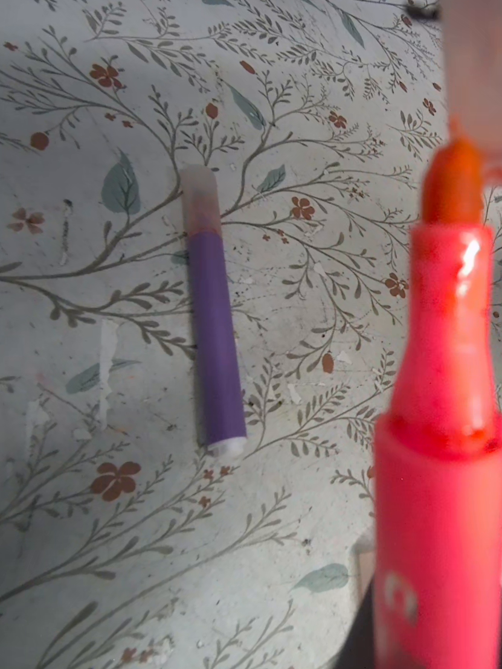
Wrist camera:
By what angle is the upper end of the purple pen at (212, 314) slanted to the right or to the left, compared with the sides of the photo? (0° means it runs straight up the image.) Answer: left by 6°
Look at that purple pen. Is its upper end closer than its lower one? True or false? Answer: false
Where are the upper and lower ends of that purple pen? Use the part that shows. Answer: (196, 165) and (227, 455)
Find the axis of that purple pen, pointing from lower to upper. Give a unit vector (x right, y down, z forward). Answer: (-0.12, -0.93, 0.34)
